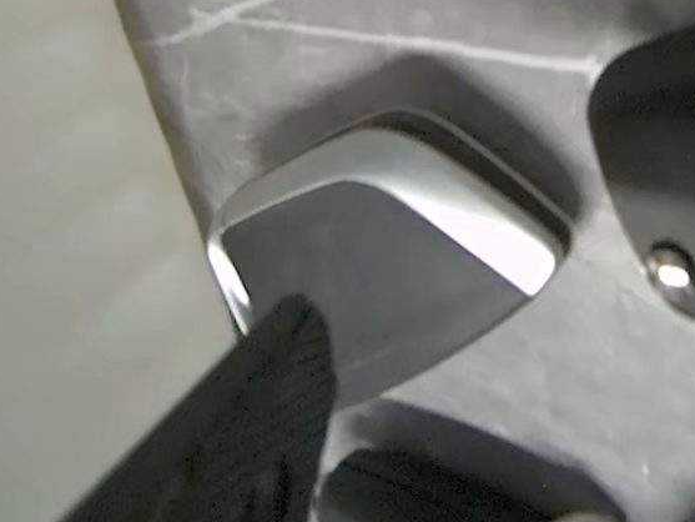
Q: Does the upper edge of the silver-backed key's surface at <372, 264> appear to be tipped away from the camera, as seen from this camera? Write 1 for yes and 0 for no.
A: 0
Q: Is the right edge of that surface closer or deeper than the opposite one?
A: closer
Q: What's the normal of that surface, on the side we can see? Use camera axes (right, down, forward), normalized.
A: x=-0.62, y=0.55, z=-0.56
